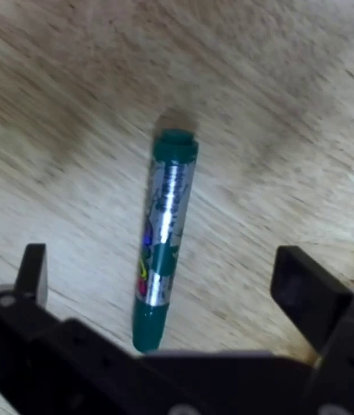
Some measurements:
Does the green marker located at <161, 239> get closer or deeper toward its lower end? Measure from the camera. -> deeper
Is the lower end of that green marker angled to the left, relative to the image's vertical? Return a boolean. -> true
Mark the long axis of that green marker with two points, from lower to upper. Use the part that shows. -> <144, 352> and <178, 129>
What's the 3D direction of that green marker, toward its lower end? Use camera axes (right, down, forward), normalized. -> [-0.15, 0.92, 0.37]
